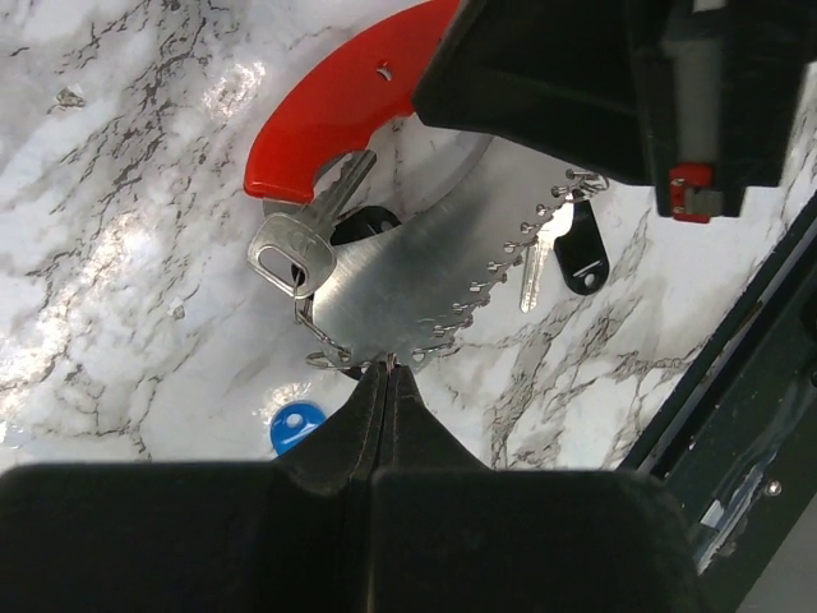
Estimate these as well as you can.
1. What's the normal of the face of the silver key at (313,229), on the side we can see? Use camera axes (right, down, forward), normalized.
x=0.21, y=-0.13, z=-0.97
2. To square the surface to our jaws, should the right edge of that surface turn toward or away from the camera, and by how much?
Turn it 13 degrees toward the camera
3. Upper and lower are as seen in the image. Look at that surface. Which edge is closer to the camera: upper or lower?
The lower edge
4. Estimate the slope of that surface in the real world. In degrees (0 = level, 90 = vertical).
20 degrees
